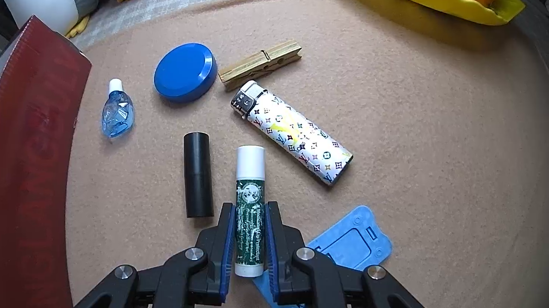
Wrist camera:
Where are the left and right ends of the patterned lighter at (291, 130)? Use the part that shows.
(239, 90) and (342, 172)

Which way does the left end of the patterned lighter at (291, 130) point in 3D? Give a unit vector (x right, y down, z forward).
x=-0.74, y=-0.63, z=0.25

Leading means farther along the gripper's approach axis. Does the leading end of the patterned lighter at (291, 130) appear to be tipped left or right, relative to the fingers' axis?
Left.

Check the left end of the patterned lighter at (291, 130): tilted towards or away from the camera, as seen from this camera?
Away from the camera.

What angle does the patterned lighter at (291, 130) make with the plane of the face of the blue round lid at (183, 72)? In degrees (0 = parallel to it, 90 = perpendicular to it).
3°.

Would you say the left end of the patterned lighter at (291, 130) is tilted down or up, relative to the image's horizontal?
Up.

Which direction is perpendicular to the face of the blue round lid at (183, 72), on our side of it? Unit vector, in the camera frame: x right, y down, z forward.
x=-0.07, y=-0.23, z=-0.97

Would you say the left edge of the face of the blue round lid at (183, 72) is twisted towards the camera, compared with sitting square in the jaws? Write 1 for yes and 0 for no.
0

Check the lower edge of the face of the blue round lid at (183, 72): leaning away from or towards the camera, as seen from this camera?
Towards the camera.

